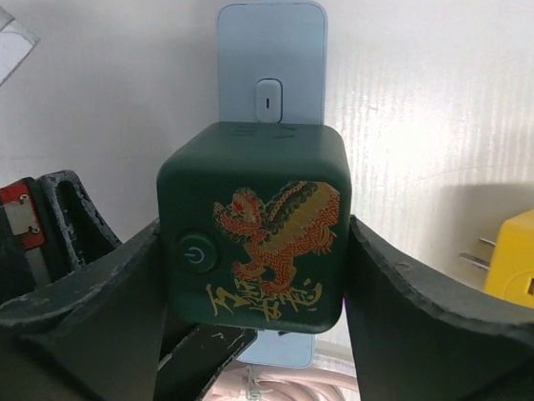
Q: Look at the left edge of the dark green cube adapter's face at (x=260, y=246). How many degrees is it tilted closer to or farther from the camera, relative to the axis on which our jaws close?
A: 5 degrees farther
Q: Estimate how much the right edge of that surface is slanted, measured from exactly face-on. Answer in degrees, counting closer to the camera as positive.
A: 6
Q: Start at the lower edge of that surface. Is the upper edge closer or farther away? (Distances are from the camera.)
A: closer
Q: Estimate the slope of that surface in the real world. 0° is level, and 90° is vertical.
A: 6 degrees
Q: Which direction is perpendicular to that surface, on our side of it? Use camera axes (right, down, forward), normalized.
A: [-0.08, 0.35, -0.93]
